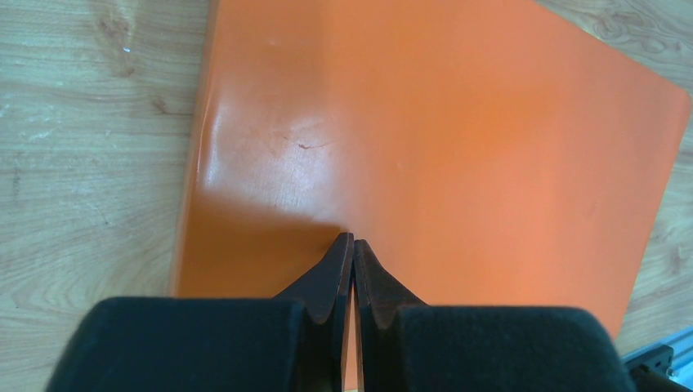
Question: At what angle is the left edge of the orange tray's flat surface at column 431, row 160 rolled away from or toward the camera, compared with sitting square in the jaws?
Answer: Toward by 26 deg.

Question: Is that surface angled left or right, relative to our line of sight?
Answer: Right.

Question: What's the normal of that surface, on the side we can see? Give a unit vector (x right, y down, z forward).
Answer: [0.42, 0.15, -0.90]

